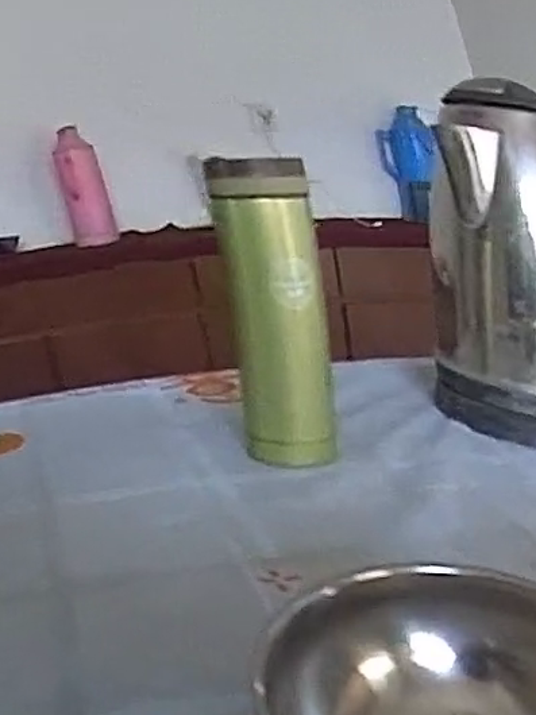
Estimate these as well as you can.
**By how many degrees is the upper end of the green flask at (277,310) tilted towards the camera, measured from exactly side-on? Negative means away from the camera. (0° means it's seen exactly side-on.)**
9

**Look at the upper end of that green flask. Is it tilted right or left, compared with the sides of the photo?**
Left.

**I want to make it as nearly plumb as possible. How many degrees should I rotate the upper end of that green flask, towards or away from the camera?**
Turn it towards the camera by 2 deg.

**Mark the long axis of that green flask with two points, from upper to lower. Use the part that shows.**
(245,155) and (296,468)

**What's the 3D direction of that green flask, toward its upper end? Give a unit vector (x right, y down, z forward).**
(-0.08, -0.98, -0.20)

